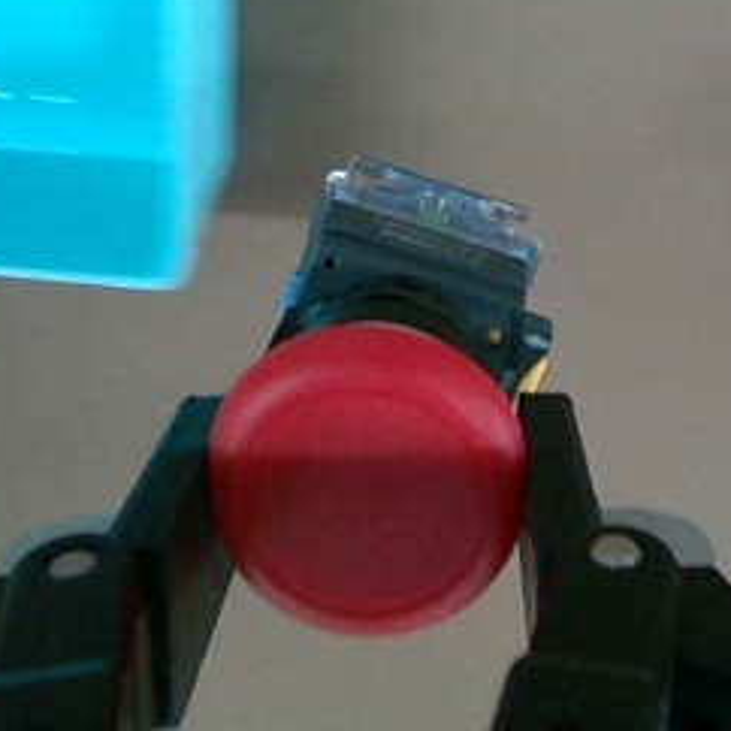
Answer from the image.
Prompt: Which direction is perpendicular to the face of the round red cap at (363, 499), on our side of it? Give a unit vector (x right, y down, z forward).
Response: [-0.12, 0.41, -0.90]

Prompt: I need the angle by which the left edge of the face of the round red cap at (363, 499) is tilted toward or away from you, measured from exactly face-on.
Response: Away by 8 deg.

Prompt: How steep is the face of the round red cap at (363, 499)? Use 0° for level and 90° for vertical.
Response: 5 deg.

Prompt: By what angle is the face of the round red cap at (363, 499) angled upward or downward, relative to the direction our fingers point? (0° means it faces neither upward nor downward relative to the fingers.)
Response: Down by 3 deg.

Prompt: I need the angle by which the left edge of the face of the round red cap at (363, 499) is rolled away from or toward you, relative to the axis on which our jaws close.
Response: Away by 3 deg.

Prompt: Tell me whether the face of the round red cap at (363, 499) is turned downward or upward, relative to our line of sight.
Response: Down.

